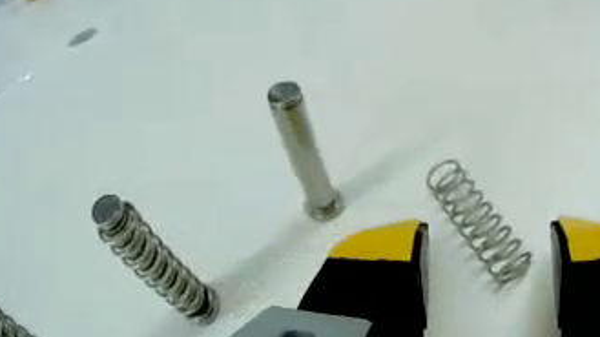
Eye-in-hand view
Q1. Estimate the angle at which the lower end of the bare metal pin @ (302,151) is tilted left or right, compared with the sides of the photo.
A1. 21 degrees right

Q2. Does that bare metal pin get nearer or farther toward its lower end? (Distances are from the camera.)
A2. farther

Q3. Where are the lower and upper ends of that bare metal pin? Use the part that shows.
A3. (330,218) and (279,82)

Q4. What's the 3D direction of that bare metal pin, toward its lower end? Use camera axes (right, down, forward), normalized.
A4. [0.26, 0.65, 0.71]

